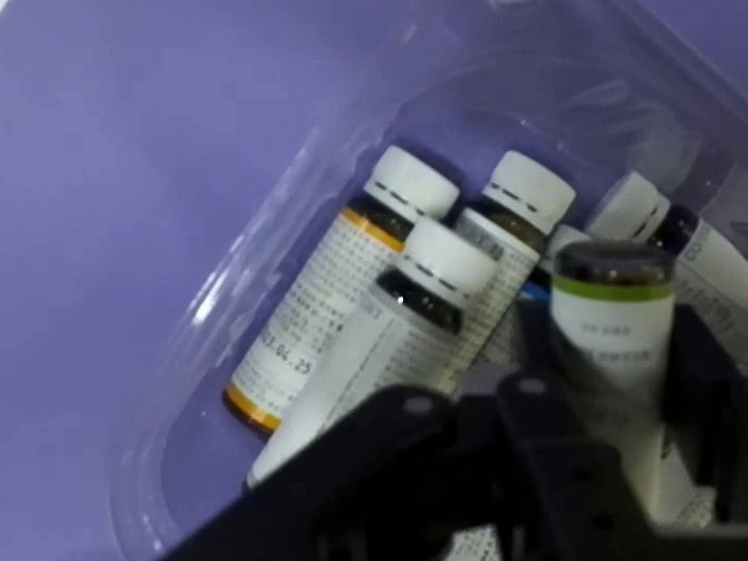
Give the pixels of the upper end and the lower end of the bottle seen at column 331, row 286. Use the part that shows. column 418, row 158 and column 241, row 419
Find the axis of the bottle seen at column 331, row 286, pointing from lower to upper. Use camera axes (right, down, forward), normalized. x=0.55, y=-0.82, z=-0.11
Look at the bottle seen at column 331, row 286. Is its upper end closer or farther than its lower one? Closer.
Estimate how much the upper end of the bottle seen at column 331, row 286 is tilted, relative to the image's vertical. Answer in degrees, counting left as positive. -34
